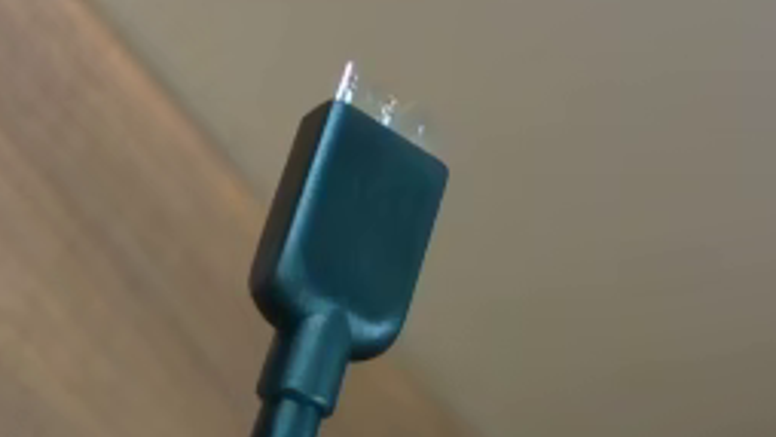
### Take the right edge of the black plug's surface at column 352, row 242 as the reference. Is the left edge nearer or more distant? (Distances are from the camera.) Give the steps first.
Normal (right, down, forward): x=0.39, y=-0.21, z=-0.89
Result: Nearer

